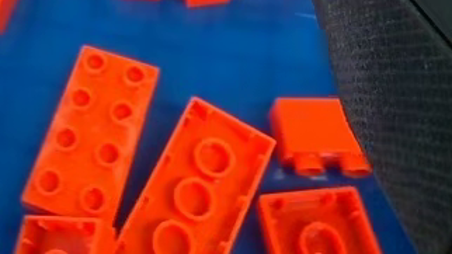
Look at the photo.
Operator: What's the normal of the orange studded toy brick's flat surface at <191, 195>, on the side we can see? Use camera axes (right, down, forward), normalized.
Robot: (0.13, -0.40, -0.91)
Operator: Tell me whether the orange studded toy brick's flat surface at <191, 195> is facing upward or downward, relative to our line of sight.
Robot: Up
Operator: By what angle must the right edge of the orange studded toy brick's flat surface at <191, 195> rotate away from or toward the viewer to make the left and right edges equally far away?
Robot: Turn it 5° toward the viewer
